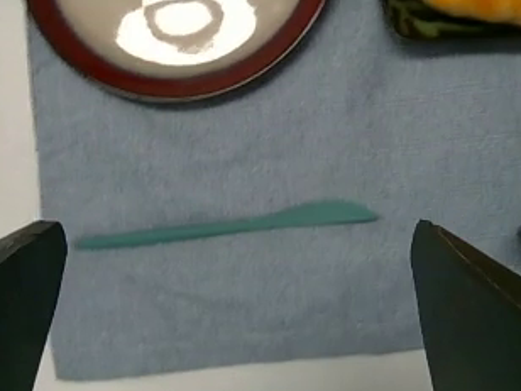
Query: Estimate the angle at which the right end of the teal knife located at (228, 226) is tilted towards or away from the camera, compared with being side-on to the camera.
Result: 11° towards the camera
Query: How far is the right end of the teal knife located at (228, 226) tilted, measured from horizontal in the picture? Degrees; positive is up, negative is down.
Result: 8
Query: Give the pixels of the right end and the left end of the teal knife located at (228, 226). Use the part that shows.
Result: (376, 206) and (75, 247)
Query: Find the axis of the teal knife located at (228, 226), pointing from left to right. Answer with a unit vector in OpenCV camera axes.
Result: [0.98, -0.14, -0.13]
